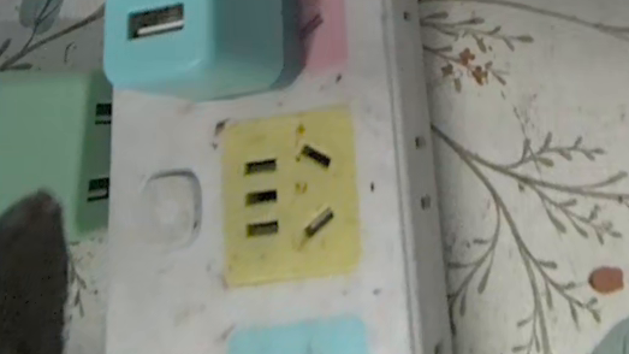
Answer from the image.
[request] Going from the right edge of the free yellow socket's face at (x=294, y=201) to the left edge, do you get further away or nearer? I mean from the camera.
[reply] further away
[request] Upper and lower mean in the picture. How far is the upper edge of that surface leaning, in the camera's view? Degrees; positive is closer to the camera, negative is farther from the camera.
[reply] 5
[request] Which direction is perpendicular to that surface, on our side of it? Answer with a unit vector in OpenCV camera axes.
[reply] x=-0.37, y=0.06, z=-0.93
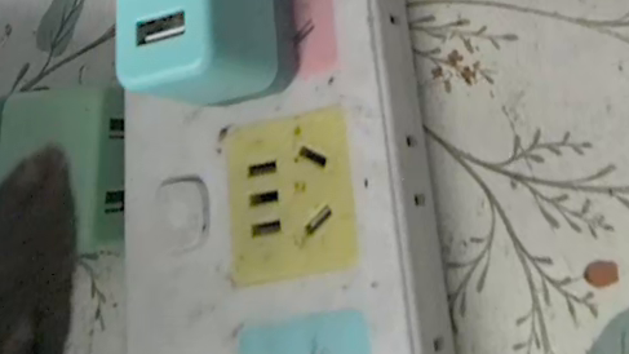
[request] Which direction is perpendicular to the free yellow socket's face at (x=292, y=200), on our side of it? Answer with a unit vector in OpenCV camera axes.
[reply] x=-0.39, y=0.03, z=-0.92
